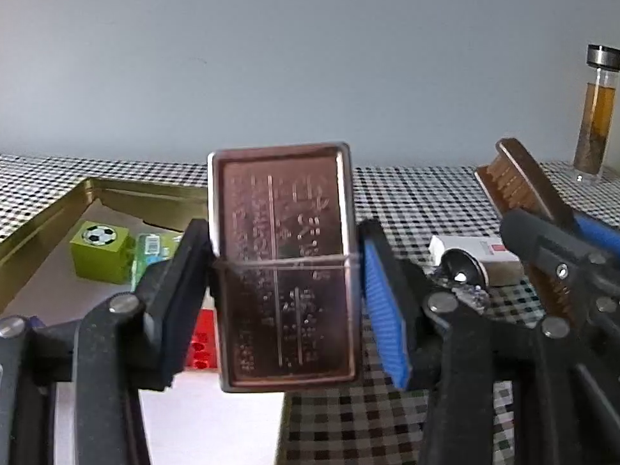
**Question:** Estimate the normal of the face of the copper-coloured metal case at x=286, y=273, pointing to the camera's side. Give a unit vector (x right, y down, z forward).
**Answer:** x=0.06, y=-0.03, z=-1.00

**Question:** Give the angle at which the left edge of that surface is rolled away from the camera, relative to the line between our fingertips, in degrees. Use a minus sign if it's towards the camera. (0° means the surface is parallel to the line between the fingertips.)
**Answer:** 2

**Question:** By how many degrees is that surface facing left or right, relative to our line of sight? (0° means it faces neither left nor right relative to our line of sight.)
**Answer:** 0°.

